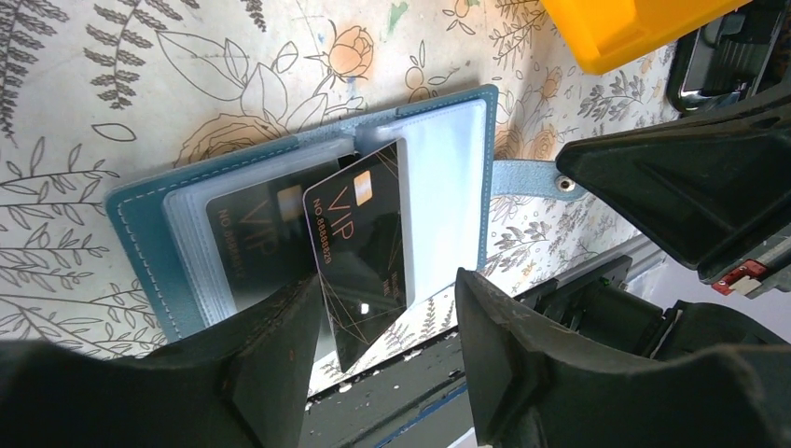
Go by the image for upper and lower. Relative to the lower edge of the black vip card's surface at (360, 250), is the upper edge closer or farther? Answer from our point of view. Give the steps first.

Normal (right, down, forward): (0.68, 0.33, -0.66)
Result: closer

